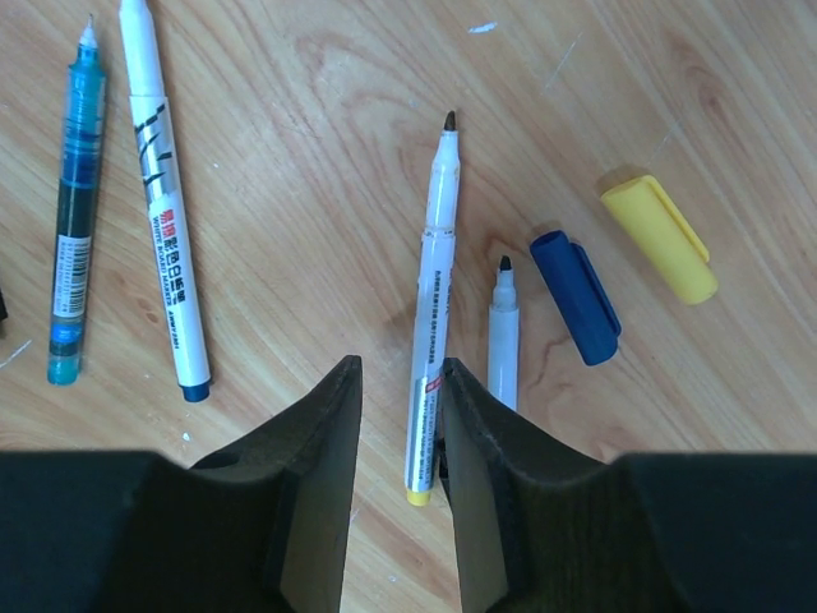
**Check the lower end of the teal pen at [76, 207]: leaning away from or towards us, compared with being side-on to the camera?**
away

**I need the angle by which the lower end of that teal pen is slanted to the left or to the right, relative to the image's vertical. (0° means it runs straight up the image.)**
left by 5 deg

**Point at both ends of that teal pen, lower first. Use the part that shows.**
[60, 385] and [93, 17]

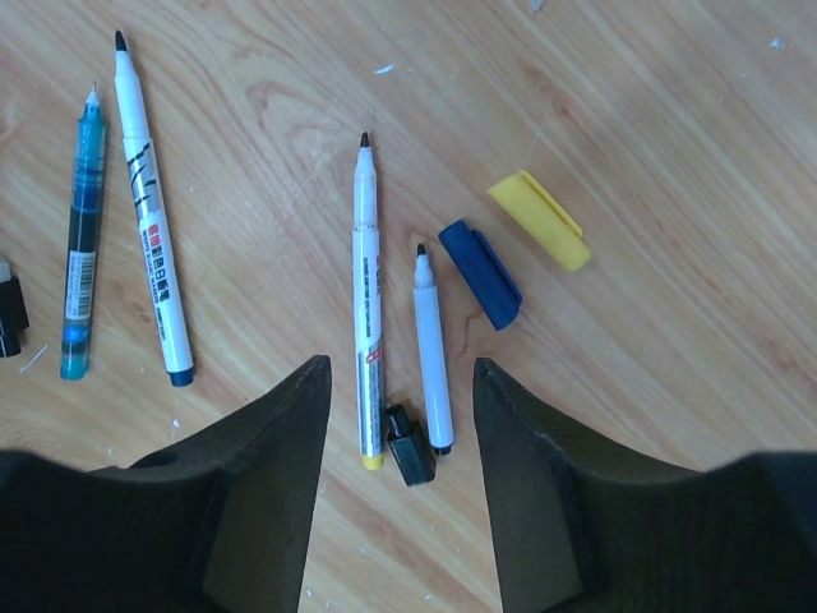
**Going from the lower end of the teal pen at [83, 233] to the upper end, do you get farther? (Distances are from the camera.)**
no

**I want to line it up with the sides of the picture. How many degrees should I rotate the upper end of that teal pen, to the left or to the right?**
turn it left by 4 deg

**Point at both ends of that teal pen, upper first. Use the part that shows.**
[95, 83] and [72, 378]

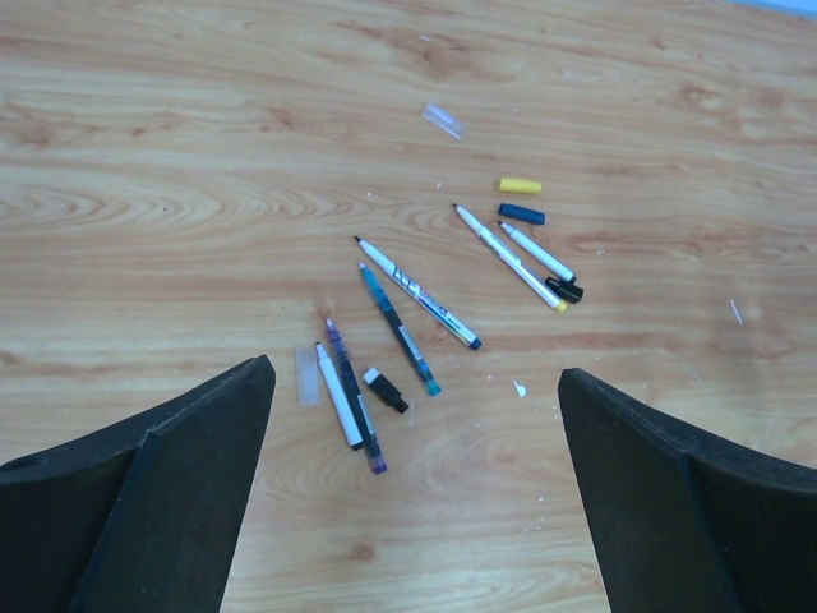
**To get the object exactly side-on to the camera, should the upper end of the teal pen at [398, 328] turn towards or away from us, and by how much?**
turn it towards us by 7 deg

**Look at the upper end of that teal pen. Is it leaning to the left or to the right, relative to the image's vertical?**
left

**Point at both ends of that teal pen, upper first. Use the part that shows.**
[360, 263] and [437, 394]

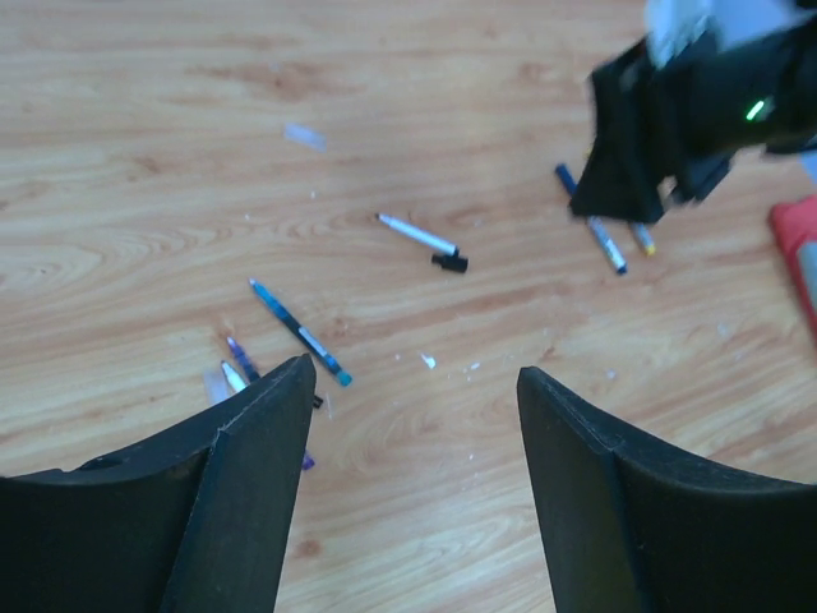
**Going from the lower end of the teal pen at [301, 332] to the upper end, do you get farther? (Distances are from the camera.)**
yes

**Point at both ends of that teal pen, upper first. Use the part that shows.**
[250, 279] and [350, 383]

